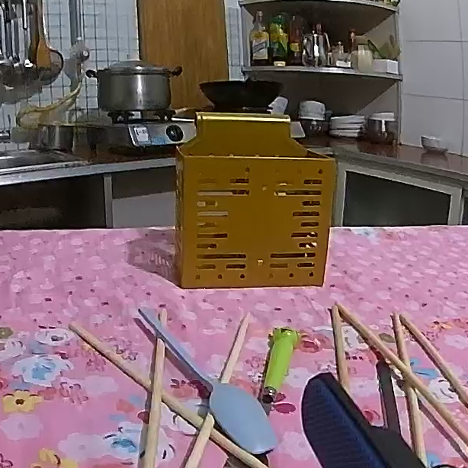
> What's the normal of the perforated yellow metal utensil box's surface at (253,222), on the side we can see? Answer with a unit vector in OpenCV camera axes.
(0.20, 0.29, -0.93)
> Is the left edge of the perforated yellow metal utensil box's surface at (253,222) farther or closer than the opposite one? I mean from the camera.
closer
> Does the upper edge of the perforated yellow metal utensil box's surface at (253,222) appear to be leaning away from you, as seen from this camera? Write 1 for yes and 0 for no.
0
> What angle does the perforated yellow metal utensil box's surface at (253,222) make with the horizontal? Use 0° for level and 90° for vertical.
89 degrees
